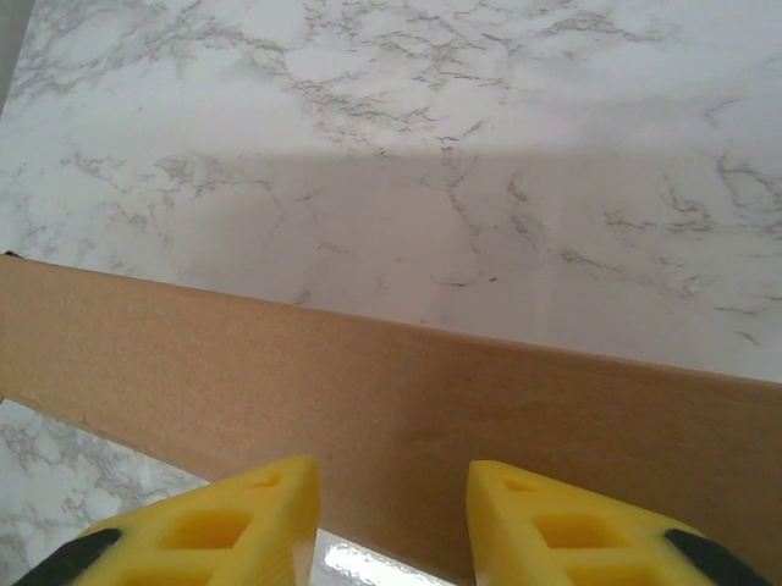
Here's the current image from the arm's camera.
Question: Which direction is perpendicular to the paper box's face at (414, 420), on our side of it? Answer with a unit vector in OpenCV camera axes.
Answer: [-0.38, -0.25, -0.89]

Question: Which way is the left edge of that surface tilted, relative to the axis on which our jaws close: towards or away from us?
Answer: away

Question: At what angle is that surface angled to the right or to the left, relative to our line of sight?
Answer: 20 degrees left

